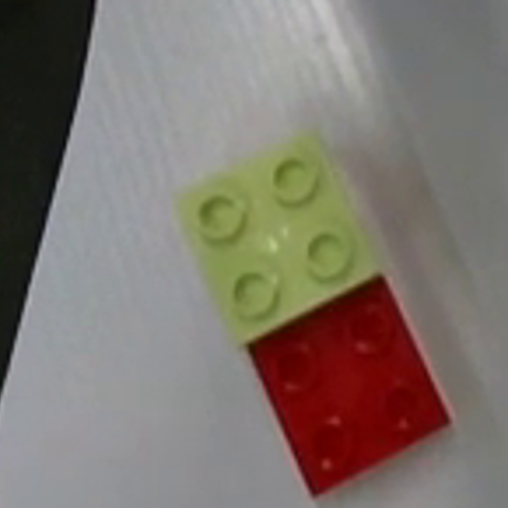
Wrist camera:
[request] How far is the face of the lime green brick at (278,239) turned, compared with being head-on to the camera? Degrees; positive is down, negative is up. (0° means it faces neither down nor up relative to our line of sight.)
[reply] -5
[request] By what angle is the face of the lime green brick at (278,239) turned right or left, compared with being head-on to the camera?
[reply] Left by 4 degrees.
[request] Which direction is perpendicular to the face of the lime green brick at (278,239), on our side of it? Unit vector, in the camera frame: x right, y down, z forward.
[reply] (-0.09, -0.08, -0.99)
